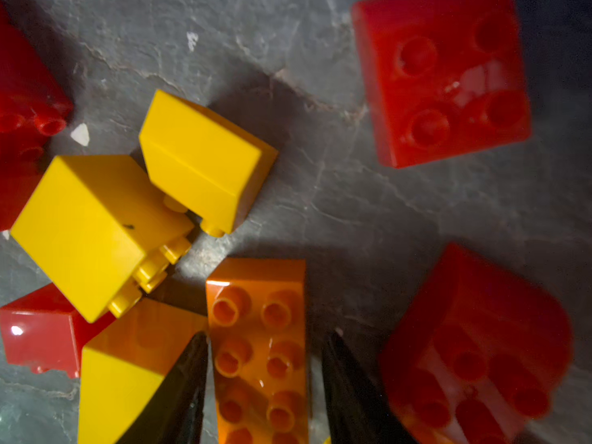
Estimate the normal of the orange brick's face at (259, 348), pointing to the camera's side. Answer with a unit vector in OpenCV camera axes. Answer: [-0.03, 0.19, -0.98]
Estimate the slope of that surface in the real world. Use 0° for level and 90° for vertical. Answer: 4 degrees.
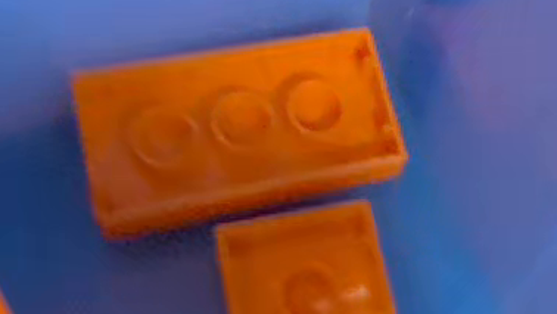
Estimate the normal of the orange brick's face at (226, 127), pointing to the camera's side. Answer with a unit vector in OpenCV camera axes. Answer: [0.10, -0.31, -0.94]
